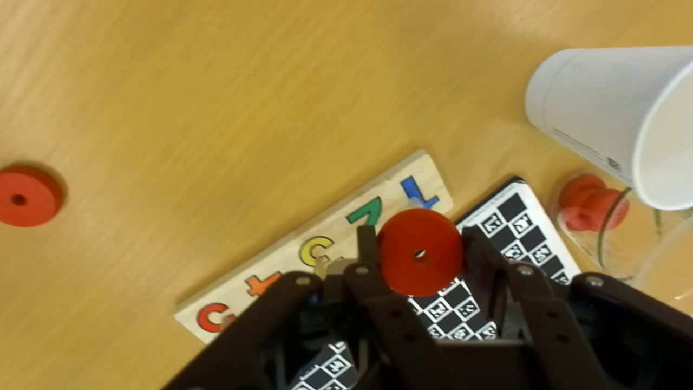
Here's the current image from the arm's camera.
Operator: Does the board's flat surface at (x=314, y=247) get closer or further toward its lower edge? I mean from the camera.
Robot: further
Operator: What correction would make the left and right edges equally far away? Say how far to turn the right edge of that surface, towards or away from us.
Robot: turn it 11° towards us
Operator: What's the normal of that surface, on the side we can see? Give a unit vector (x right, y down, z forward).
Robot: (0.22, 0.41, -0.88)
